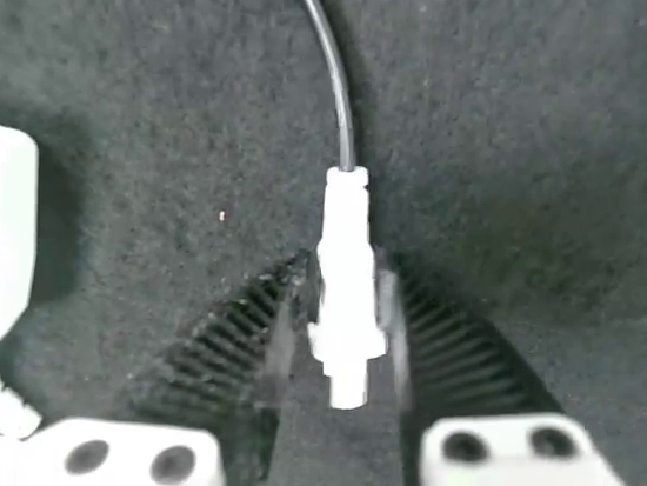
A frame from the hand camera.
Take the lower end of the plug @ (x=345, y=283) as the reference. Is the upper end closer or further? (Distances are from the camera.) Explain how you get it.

Ends: upper (x=345, y=167); lower (x=344, y=408)
Axis, lower to upper (right, down, forward): [-0.01, -0.95, -0.30]
Result: Closer

